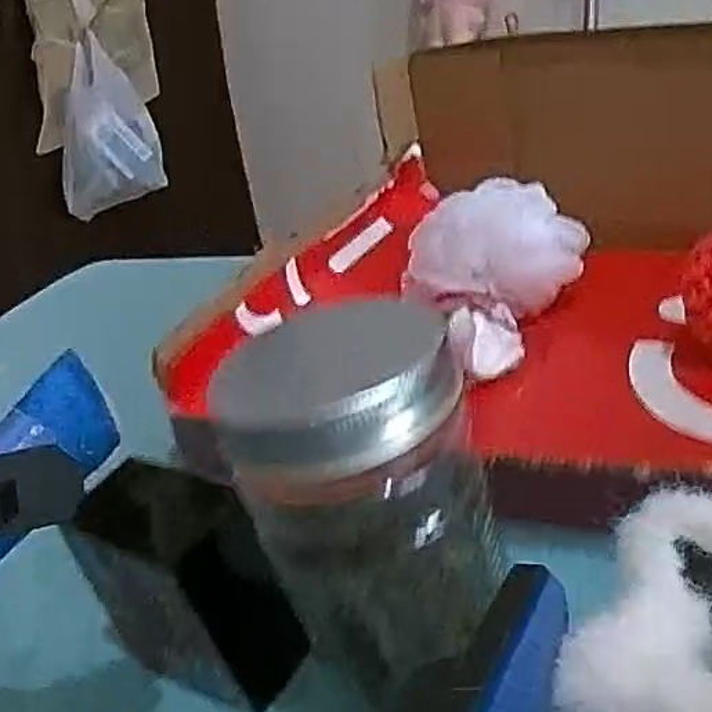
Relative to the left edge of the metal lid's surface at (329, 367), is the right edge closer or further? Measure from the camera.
closer
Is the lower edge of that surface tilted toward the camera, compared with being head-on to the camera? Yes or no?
yes
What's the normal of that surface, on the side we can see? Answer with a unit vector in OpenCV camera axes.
(-0.27, -0.87, -0.42)
